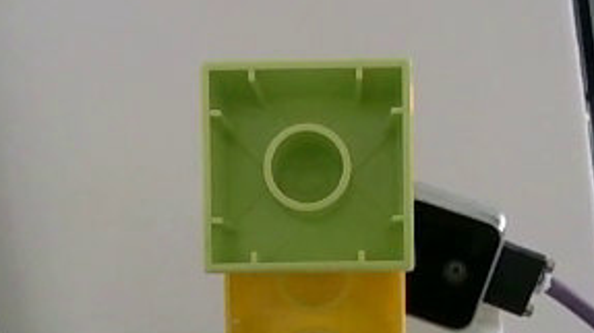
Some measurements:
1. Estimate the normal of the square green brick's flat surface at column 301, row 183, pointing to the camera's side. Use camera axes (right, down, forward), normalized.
[-0.05, -0.22, -0.97]
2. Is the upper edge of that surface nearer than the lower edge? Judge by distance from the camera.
no
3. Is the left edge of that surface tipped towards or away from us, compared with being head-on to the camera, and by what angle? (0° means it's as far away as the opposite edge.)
3° away from us
